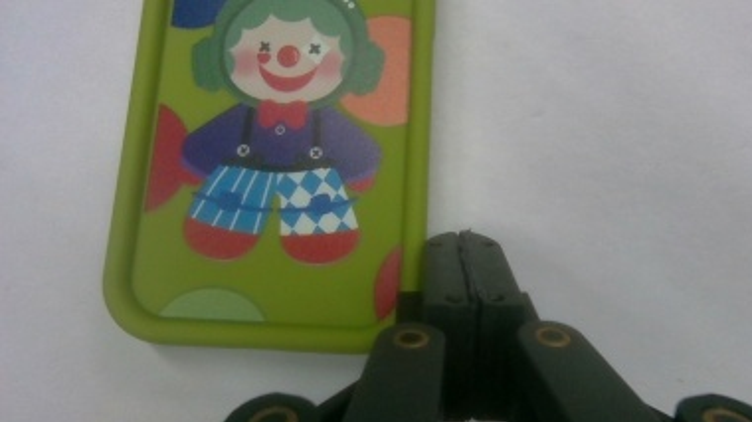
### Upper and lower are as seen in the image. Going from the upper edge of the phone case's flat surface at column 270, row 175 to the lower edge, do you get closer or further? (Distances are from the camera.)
closer

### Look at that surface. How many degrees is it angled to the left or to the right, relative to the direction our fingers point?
0 degrees

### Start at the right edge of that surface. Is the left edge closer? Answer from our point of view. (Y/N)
N

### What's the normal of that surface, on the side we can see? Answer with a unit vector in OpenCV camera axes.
x=-0.08, y=-0.17, z=-0.98

